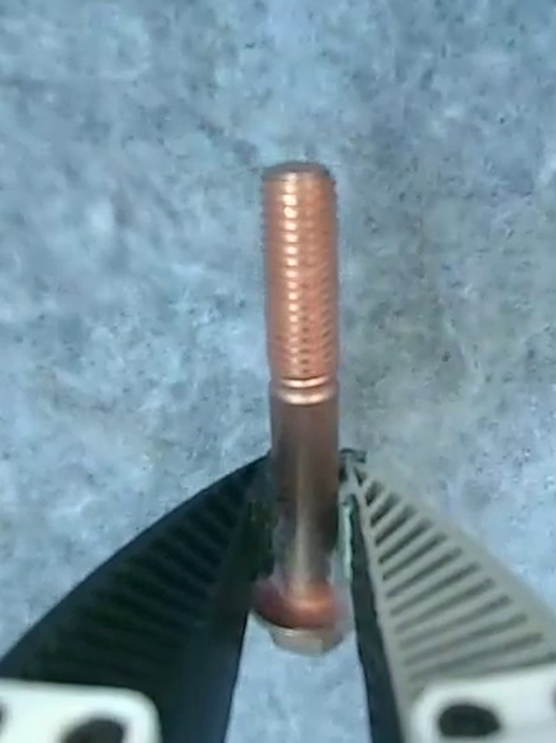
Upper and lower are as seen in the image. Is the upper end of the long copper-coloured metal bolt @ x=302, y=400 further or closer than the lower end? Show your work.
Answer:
Ends: upper x=299, y=162; lower x=305, y=651
Axis, lower to upper (right, down, forward): x=-0.02, y=-0.90, z=-0.43
Result: closer
